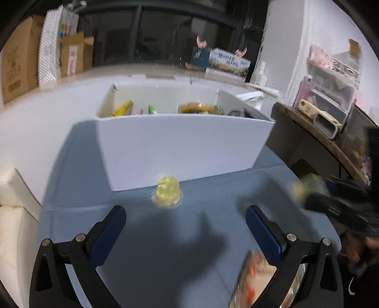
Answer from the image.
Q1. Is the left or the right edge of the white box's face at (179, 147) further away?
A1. right

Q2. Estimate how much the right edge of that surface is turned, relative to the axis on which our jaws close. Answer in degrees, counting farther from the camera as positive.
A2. 20

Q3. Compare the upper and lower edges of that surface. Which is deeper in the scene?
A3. lower

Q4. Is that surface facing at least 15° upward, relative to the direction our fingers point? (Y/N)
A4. N

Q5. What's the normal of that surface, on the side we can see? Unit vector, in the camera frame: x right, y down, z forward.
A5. x=0.36, y=0.63, z=-0.69

